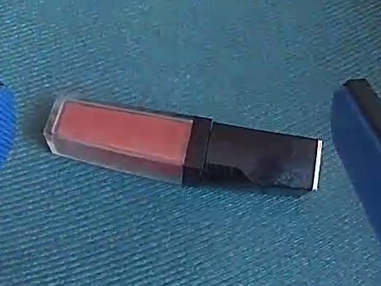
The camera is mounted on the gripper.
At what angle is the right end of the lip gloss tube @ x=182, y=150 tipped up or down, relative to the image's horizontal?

10° down

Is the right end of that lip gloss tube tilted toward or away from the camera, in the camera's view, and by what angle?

5° toward the camera

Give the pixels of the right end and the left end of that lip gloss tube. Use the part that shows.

x=319, y=169 and x=46, y=121

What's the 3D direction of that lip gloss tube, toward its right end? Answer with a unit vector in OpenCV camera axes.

(0.98, 0.18, -0.07)

